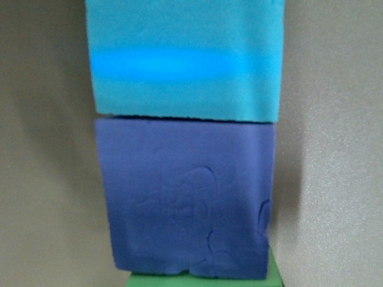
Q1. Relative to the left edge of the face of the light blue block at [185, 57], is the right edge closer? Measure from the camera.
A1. yes

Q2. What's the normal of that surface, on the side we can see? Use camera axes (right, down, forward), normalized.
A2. x=-0.21, y=0.17, z=-0.96

